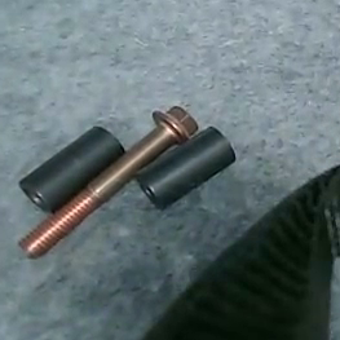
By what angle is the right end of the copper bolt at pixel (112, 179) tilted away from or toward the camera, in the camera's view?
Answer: Away by 7 degrees.
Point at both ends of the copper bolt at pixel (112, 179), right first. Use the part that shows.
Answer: (188, 113) and (26, 254)
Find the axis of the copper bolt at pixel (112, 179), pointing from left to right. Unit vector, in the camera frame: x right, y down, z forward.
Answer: [0.70, -0.69, 0.18]
